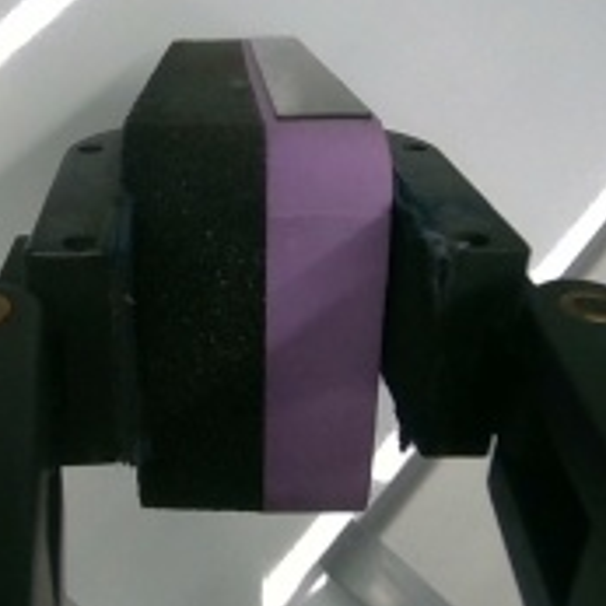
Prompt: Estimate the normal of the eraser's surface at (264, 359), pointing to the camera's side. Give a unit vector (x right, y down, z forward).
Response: [0.16, 0.31, -0.94]

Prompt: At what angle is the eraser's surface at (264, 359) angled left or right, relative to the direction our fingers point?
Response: 2 deg right.

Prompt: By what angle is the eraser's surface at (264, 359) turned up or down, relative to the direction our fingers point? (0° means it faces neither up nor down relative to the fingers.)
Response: 4 deg up.

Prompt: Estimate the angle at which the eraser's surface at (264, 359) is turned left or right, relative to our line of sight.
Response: 7 deg right.

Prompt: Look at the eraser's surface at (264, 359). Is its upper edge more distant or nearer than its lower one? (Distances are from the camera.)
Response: Nearer.

